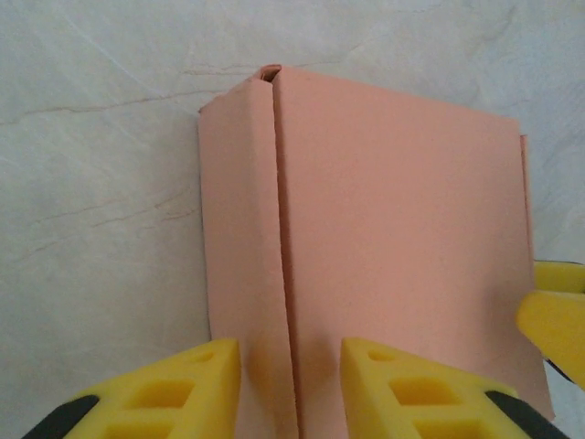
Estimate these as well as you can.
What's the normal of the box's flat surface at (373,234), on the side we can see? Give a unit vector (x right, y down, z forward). (0.59, -0.03, -0.81)
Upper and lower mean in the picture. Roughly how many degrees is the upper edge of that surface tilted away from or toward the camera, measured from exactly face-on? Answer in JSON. {"direction": "none", "degrees": 0}
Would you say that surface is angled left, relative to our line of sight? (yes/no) no
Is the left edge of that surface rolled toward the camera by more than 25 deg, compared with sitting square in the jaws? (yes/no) yes
